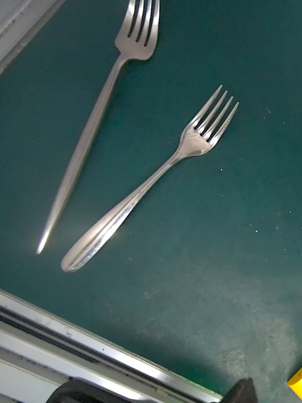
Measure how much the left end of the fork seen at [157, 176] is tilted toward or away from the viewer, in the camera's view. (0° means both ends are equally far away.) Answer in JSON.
{"direction": "away", "degrees": 5}

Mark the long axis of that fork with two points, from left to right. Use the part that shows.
[62, 269] and [235, 98]

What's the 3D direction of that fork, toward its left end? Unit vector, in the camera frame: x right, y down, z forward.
[-0.65, 0.74, 0.14]

